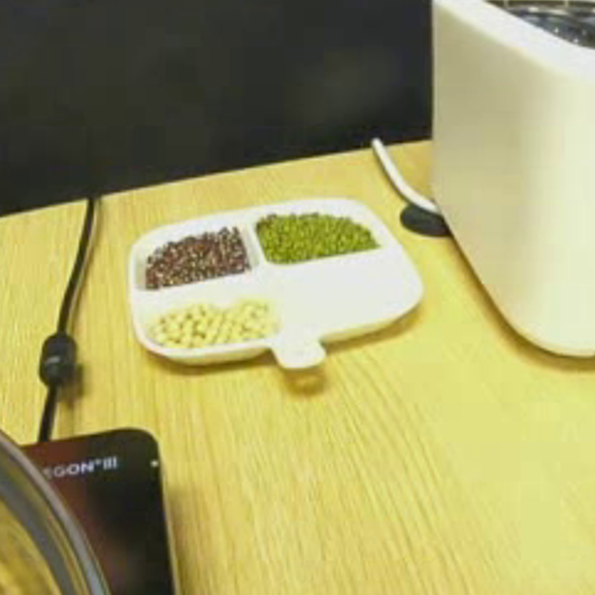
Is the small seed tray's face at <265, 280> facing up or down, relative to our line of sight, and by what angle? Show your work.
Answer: Normal (right, down, forward): [-0.15, -0.81, -0.57]
Result: 57° up.
